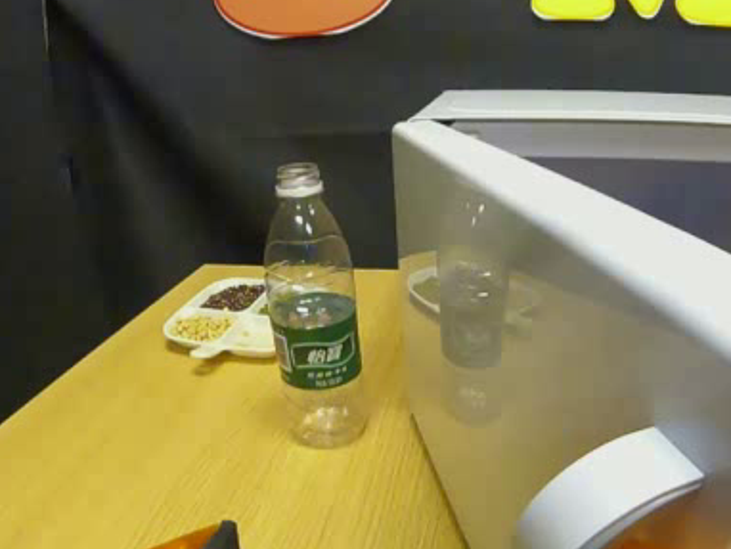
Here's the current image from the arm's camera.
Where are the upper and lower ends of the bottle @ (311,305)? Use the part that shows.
(297,163) and (328,446)
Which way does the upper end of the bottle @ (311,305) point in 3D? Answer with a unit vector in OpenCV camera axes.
x=-0.07, y=-0.97, z=-0.21
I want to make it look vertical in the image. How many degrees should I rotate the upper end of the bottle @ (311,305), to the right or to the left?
Turn it right by 6 degrees
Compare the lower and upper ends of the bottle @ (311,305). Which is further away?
Lower
